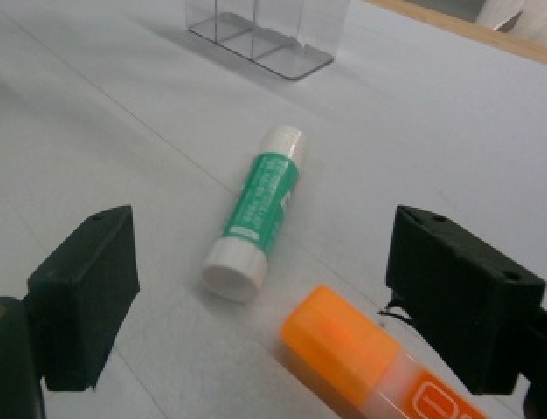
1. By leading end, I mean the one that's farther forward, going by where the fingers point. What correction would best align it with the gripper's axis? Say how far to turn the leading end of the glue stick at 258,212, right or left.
Turn it 23° left.
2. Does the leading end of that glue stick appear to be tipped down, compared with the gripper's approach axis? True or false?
False.
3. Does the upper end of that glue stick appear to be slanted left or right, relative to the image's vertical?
Right.
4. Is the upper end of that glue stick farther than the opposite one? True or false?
True.
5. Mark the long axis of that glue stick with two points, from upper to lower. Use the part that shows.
293,127 and 224,296
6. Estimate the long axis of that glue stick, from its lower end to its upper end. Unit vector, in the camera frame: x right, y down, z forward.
x=0.27, y=-0.71, z=0.65
